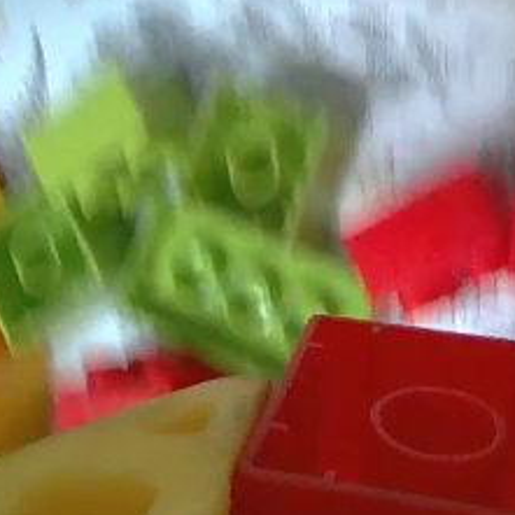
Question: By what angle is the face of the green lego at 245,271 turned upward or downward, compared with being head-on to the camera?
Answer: 5 deg downward

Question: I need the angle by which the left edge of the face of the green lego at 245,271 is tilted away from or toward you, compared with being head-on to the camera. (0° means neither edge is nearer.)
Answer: 31 deg away from me

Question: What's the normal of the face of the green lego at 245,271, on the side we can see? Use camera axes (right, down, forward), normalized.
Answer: x=-0.51, y=0.07, z=-0.86

